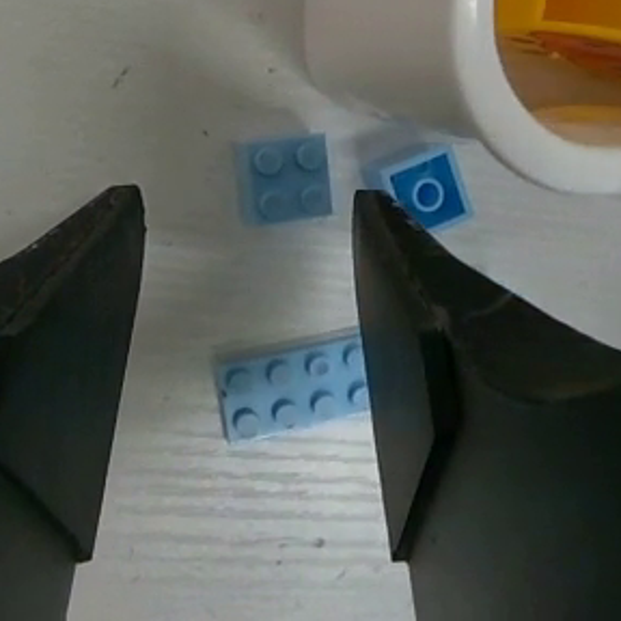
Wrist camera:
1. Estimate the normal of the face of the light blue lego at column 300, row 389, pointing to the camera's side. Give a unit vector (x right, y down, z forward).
x=0.31, y=0.24, z=-0.92
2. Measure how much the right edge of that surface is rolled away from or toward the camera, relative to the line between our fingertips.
17° away from the camera
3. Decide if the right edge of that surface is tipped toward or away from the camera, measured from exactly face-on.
away from the camera
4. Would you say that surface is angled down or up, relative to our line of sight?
down
